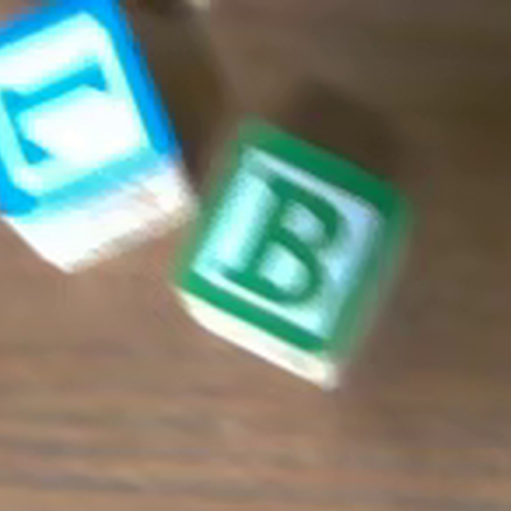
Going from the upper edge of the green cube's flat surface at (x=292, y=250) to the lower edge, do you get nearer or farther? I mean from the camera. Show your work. Normal (right, down, forward): [-0.05, -0.23, -0.97]
Result: Nearer.
